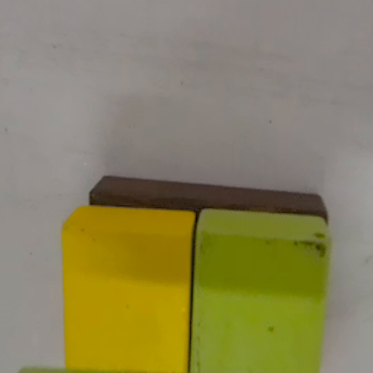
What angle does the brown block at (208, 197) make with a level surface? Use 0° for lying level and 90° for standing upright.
7 degrees

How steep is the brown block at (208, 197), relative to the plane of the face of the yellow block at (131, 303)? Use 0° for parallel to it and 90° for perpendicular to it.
8 degrees

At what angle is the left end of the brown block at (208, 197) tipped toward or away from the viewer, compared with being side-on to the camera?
toward the viewer by 3 degrees

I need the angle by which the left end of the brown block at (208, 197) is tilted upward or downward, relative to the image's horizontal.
upward by 4 degrees

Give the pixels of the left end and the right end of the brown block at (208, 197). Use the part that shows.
(90, 190) and (327, 205)

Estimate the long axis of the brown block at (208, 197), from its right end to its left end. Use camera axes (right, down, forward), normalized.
(-1.00, -0.06, -0.02)

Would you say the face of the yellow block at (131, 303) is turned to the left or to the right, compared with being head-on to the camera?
to the left

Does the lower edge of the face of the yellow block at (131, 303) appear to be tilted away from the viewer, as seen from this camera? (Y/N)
Y

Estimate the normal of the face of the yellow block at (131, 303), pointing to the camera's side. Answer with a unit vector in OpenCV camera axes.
(-0.13, 0.25, -0.96)

